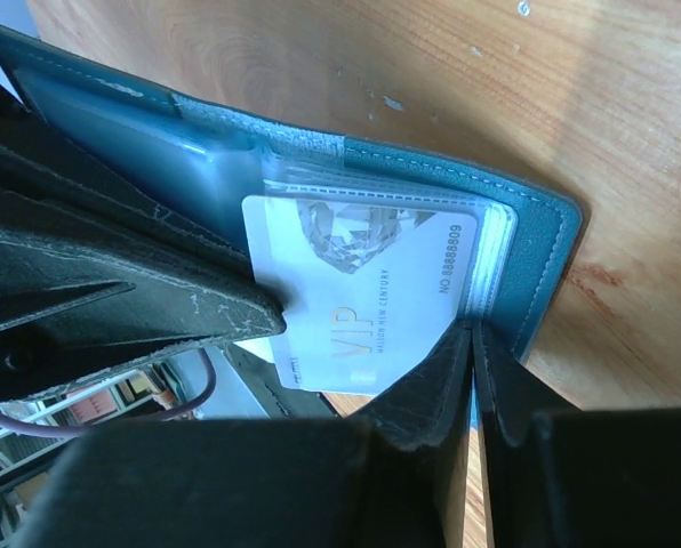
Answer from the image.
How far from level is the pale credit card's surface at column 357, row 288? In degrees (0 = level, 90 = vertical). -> 46°.
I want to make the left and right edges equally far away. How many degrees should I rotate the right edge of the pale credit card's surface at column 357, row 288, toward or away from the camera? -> Turn it away from the camera by 11°.
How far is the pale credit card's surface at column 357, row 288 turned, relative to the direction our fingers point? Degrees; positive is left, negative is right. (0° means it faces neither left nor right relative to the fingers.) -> -3
